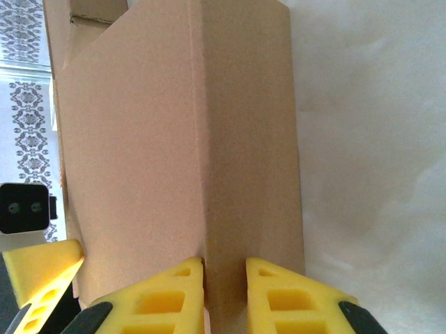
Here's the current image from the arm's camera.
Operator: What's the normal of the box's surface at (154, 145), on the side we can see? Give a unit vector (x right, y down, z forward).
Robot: x=-0.70, y=0.08, z=-0.71
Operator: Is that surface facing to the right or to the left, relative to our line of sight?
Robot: to the left
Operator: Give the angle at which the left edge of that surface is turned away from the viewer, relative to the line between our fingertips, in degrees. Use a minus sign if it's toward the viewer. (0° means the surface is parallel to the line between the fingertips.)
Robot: 45
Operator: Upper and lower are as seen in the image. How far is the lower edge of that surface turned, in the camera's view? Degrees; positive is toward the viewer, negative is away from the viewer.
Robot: -4
